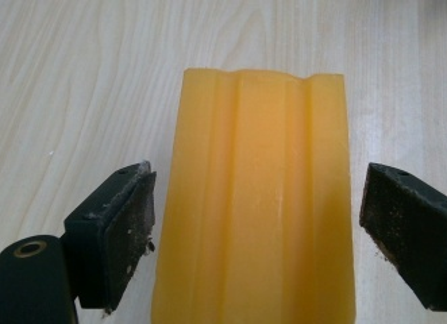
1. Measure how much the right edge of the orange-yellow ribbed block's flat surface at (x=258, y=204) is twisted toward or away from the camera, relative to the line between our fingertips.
1° toward.
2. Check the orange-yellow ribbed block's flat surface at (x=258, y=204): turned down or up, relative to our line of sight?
Up.
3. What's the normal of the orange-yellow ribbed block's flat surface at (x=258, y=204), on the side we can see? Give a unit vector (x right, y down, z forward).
[-0.05, -0.30, -0.95]
